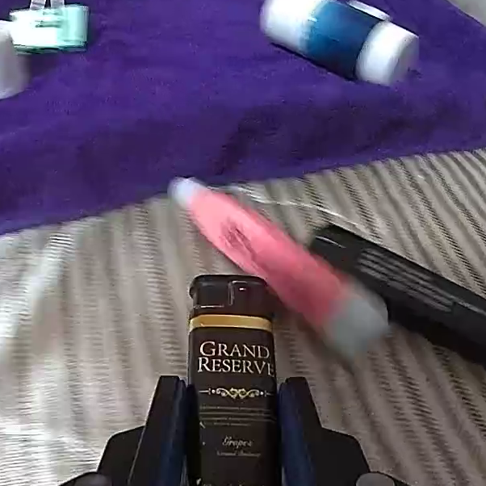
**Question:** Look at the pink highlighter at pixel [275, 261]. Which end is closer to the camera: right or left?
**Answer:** Right.

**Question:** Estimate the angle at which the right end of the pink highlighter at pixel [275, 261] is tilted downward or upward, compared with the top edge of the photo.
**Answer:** Down by 38°.

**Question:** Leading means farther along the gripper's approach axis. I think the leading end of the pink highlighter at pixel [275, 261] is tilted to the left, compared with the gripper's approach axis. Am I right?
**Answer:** Yes.

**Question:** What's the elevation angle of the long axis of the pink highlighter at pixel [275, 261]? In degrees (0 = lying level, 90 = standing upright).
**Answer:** 2°.

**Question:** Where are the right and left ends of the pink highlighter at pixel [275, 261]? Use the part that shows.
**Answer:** [378, 341] and [172, 182]

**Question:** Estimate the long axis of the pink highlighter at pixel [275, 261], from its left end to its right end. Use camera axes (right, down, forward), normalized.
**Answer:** [0.69, 0.54, -0.48]

